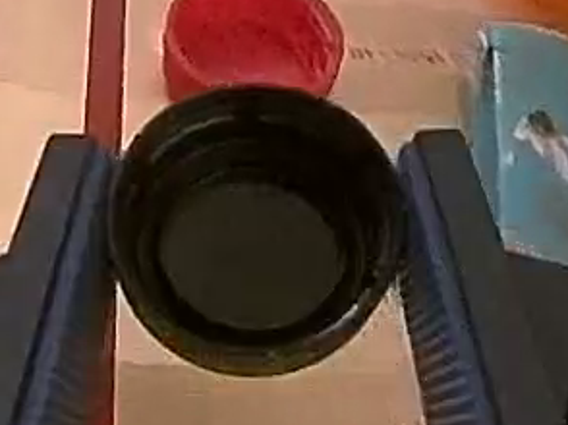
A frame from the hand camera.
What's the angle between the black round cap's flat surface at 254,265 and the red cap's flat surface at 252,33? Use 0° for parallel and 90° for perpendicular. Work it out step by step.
Normal (right, down, forward): x=0.08, y=-0.08, z=-0.99
Other normal: x=0.19, y=-0.39, z=-0.90
Result: 20°
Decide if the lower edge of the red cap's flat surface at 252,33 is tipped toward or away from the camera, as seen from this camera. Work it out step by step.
Normal (right, down, forward): x=0.19, y=-0.39, z=-0.90
Result: toward the camera
